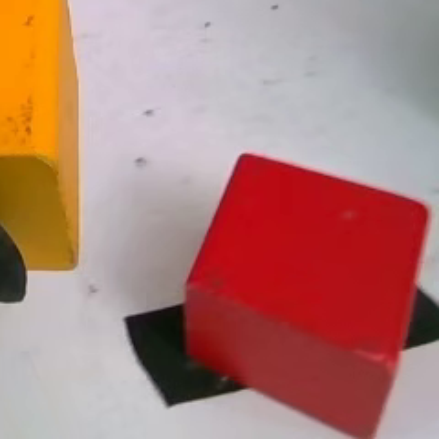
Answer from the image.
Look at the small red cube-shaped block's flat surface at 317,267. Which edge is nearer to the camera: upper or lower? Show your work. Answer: Normal (right, down, forward): [-0.04, -0.46, -0.89]
Result: lower
